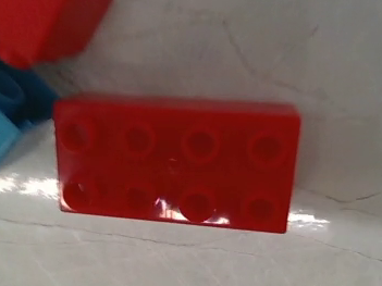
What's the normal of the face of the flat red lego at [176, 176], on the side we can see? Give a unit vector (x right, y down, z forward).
[-0.09, 0.25, -0.96]
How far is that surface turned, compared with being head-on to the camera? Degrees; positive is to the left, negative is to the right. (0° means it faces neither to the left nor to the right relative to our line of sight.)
7
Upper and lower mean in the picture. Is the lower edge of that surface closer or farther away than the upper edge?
Farther away.
